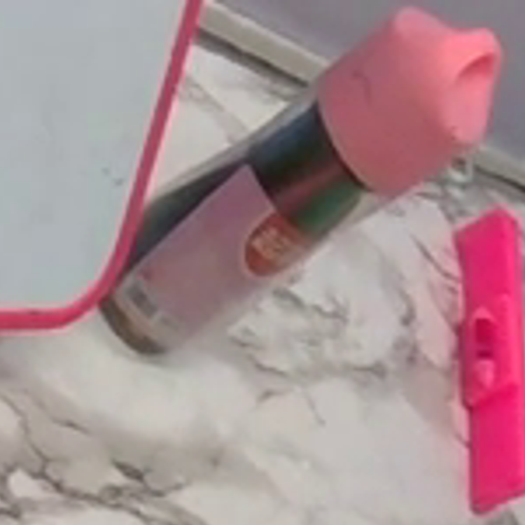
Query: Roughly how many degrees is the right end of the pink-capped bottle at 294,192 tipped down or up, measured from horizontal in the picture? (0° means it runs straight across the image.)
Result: up by 35°
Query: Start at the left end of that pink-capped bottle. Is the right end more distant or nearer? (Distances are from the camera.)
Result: nearer
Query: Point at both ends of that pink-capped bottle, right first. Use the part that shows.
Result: 502,49 and 107,320
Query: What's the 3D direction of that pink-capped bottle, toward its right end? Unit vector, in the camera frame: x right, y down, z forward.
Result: (0.77, -0.47, -0.42)
